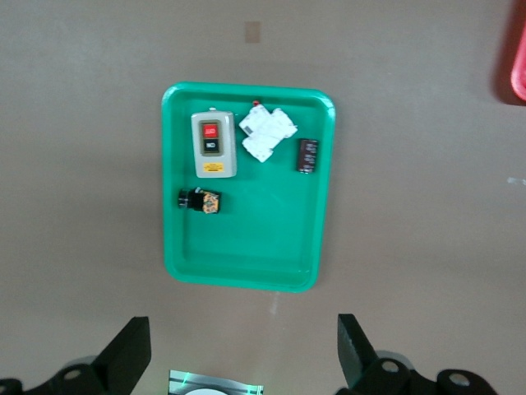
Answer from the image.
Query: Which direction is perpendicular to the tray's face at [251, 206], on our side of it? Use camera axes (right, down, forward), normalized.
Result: (-0.08, 0.25, -0.97)
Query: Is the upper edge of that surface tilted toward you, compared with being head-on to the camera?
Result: yes
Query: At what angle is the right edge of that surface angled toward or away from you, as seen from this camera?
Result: 7 degrees toward me
